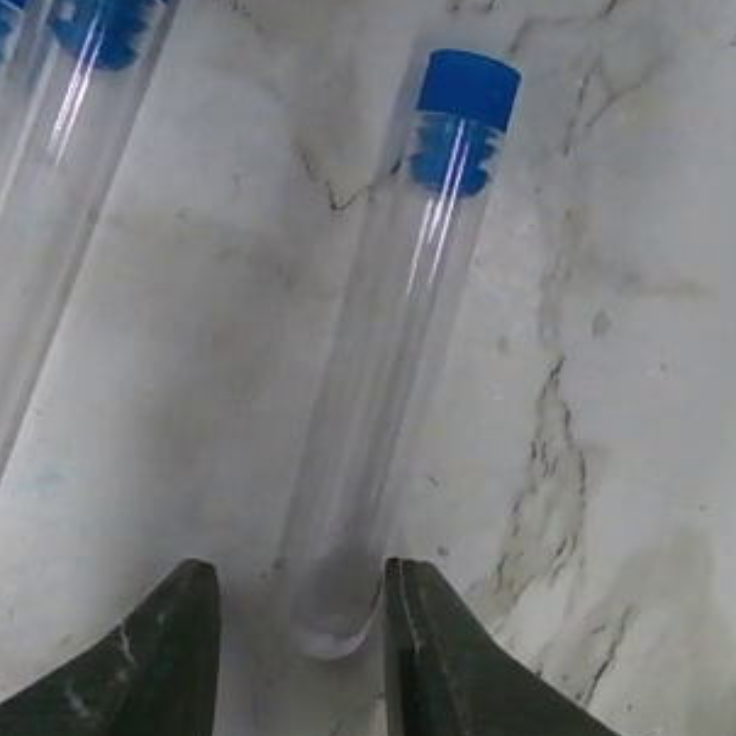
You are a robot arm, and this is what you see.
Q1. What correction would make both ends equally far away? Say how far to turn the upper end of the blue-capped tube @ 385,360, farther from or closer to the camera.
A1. Turn it farther from the camera by 3°.

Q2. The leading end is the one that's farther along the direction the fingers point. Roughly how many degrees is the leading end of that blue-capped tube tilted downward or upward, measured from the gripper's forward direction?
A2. Upward by 49°.

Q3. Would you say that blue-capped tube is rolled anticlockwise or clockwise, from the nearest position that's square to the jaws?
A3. Clockwise.

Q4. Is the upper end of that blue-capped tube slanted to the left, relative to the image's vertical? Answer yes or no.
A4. No.

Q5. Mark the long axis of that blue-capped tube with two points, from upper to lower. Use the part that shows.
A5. 469,52 and 305,654

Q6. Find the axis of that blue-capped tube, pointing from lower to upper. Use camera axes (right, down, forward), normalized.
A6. [0.26, -0.96, -0.06]

